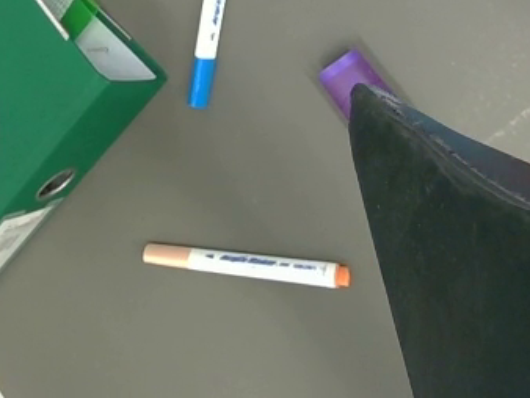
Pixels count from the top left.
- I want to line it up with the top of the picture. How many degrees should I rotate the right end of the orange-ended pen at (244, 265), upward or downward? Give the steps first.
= Ends: right (350, 278); left (143, 252)
Result: Turn it up by 7 deg
